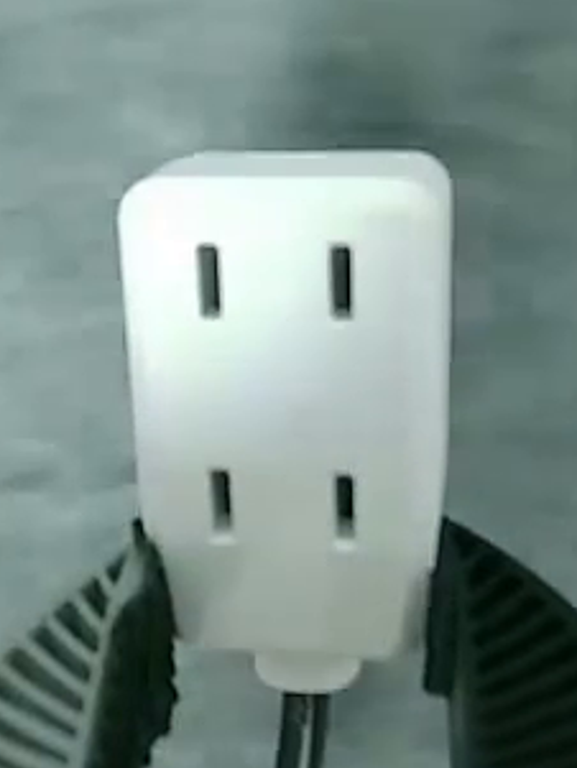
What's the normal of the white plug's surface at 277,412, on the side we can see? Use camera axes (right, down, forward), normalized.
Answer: x=-0.14, y=0.38, z=-0.92
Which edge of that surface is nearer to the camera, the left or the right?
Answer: Right.
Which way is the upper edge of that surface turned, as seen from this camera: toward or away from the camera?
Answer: Toward.
